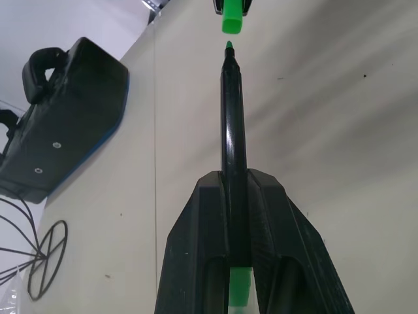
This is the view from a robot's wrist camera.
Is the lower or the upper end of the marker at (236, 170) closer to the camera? The lower end.
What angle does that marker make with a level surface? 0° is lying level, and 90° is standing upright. 3 degrees.
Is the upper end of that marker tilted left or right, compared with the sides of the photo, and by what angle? Left by 3 degrees.
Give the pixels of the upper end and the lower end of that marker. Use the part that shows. (228, 41) and (243, 307)
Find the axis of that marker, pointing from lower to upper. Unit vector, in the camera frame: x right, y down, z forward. [0.00, -0.87, 0.49]
